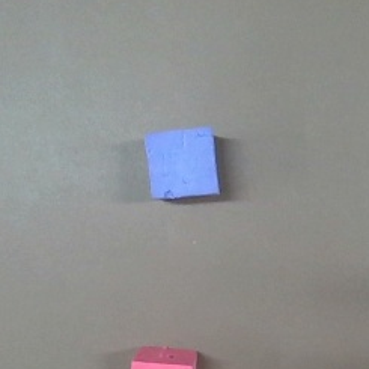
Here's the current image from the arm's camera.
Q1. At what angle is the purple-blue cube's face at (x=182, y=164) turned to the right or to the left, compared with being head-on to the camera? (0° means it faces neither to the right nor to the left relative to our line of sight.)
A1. To the left by 4 degrees

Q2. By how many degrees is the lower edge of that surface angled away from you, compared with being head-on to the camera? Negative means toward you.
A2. -6

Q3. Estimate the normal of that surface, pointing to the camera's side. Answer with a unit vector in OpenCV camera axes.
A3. x=-0.06, y=-0.07, z=-1.00

